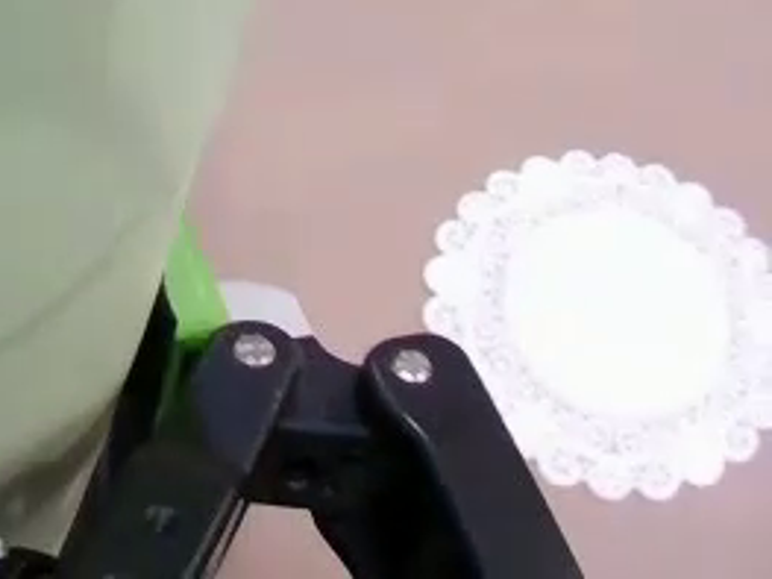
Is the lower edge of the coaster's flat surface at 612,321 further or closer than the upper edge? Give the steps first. Normal (right, down, forward): x=0.19, y=-0.62, z=-0.76
Result: closer
